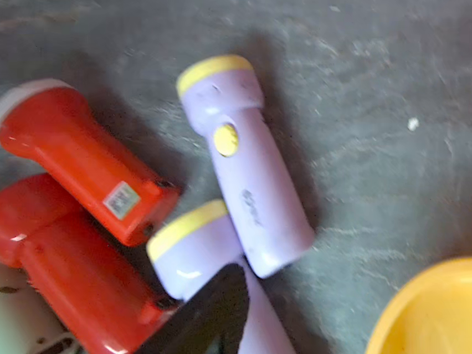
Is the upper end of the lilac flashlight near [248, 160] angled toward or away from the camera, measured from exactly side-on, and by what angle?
Away from the camera by 14°.
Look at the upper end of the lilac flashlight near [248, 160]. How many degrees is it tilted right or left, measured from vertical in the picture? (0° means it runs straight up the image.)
Left by 20°.
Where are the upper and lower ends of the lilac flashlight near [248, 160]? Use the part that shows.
[211, 57] and [286, 265]
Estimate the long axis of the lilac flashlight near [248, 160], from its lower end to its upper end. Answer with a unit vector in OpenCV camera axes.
[-0.36, -0.91, 0.21]
